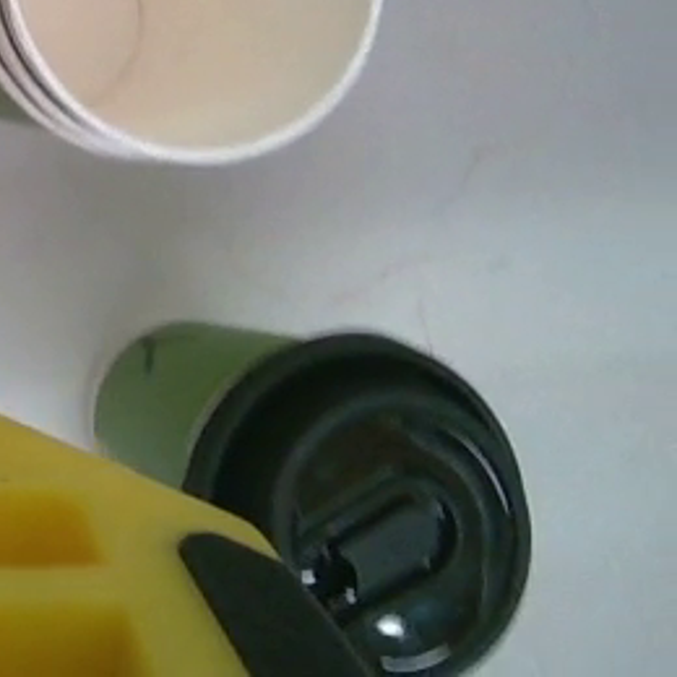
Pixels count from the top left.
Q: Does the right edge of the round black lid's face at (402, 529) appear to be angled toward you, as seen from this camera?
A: No
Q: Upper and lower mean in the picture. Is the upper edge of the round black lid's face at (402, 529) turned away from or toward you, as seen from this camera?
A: Toward me
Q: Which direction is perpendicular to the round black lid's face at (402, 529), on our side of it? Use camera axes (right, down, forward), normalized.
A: (0.57, 0.14, -0.81)
